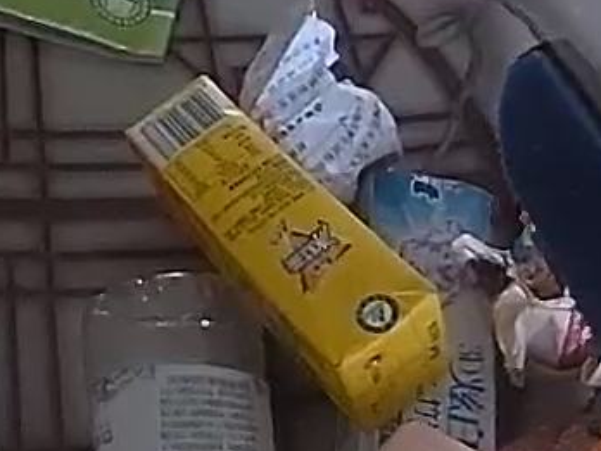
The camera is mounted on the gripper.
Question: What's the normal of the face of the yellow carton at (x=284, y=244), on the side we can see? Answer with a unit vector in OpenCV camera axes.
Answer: (-0.24, -0.53, -0.82)

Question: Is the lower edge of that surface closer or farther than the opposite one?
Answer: Closer.

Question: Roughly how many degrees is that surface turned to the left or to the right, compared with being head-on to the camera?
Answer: 17° left.

